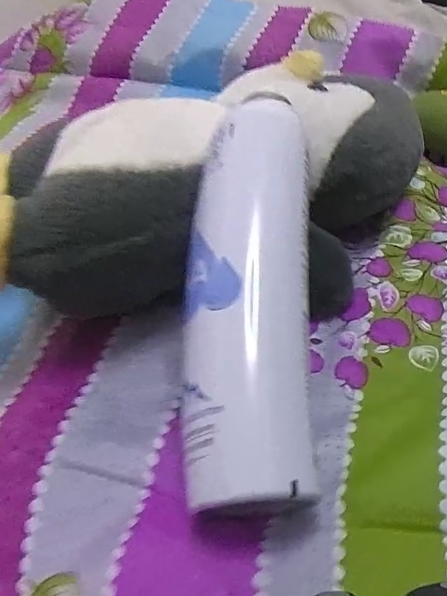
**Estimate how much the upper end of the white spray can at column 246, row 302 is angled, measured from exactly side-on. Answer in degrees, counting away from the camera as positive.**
33

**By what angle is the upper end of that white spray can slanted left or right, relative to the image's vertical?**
3 degrees right

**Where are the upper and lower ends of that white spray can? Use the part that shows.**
column 271, row 94 and column 253, row 513

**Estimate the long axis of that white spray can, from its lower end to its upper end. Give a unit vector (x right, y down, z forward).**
[0.03, -0.87, 0.49]

